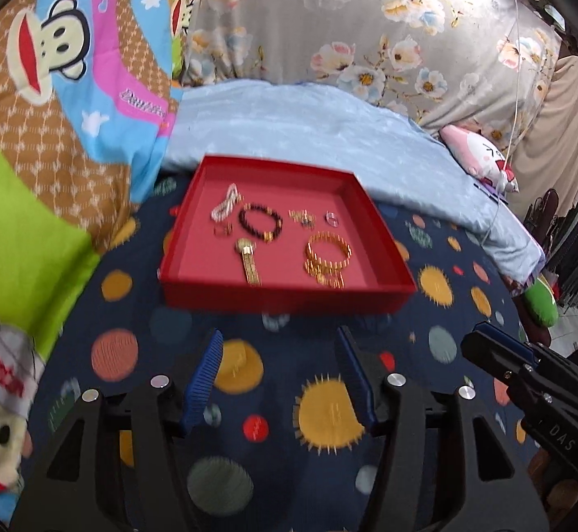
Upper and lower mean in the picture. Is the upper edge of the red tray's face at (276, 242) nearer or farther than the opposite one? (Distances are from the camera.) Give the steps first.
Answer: Normal (right, down, forward): [0.21, -0.65, -0.73]
Result: Farther.
